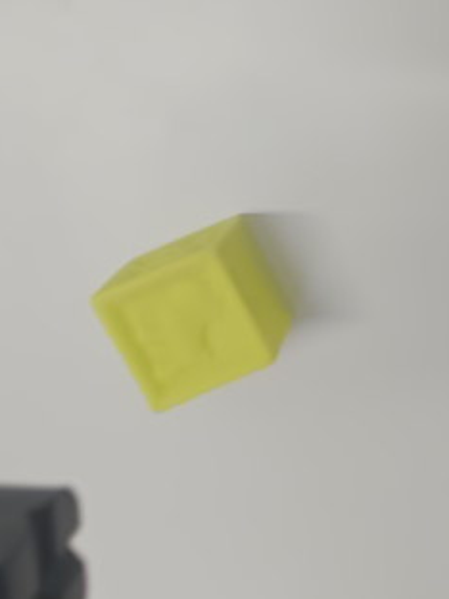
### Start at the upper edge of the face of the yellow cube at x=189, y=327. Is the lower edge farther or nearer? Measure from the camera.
Farther.

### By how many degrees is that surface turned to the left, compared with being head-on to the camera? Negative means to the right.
15

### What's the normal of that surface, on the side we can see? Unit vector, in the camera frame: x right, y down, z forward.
x=-0.21, y=0.26, z=-0.94

